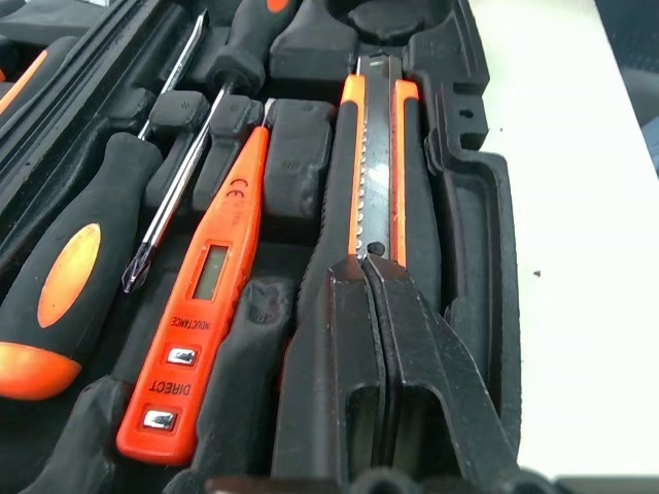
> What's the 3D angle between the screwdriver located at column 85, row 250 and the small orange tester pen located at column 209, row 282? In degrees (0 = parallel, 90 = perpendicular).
5°.
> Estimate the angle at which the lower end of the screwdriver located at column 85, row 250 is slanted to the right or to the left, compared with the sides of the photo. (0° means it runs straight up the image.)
Left by 26°.
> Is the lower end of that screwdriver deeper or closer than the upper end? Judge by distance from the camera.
Closer.
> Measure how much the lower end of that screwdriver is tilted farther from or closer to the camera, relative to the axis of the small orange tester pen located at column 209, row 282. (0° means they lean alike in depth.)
Closer by 4°.
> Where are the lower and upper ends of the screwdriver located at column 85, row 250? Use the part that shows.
column 14, row 398 and column 147, row 120
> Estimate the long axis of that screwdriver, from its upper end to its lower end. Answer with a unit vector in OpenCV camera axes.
[-0.07, 0.83, -0.56]
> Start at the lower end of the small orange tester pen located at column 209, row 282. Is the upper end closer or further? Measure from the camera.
Further.
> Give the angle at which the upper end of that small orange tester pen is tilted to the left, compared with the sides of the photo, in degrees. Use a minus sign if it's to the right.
-19
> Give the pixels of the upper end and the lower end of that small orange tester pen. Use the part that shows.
column 265, row 124 and column 147, row 462
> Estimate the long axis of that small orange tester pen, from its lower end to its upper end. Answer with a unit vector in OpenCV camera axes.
[0.15, -0.83, 0.54]
